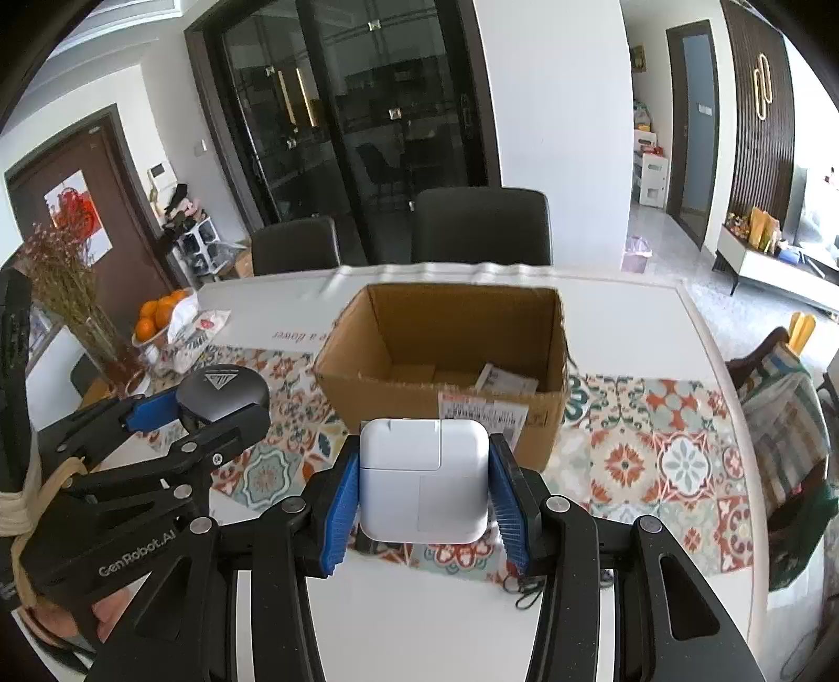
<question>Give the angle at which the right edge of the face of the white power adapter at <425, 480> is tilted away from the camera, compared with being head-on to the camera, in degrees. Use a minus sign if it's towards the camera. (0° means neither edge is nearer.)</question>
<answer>-1</answer>
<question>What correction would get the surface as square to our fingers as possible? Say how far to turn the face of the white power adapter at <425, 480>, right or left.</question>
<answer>turn it 1 degree right</answer>
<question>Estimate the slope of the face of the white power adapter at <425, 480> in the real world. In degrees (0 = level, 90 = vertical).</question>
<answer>30 degrees</answer>
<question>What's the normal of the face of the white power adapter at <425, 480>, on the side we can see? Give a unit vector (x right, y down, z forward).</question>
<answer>(-0.03, -0.33, -0.94)</answer>
